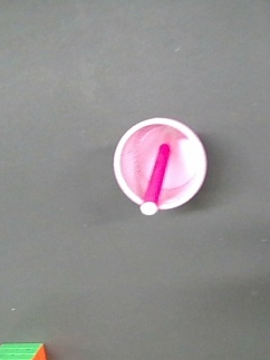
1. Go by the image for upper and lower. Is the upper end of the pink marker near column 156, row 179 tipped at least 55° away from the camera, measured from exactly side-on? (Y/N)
N
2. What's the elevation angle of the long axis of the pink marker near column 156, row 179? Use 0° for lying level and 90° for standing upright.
51°
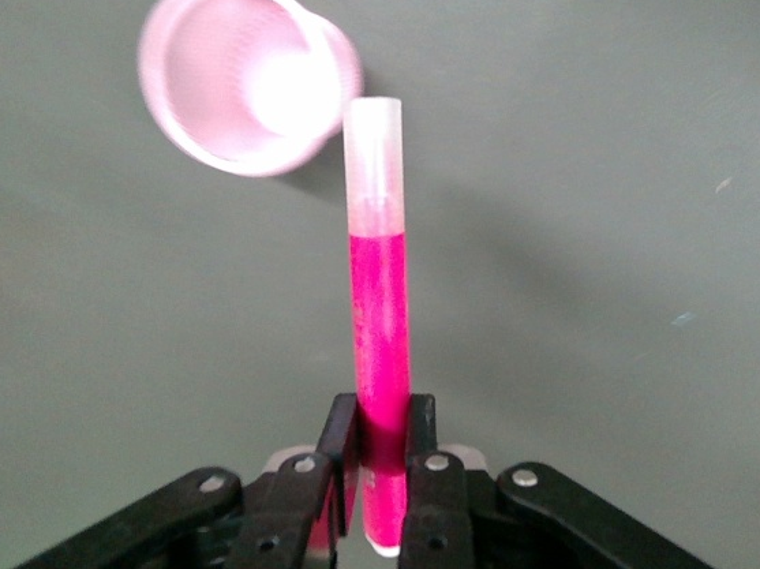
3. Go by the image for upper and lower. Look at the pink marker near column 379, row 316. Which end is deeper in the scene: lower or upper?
Lower
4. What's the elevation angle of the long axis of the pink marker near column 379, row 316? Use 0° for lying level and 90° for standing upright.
15°
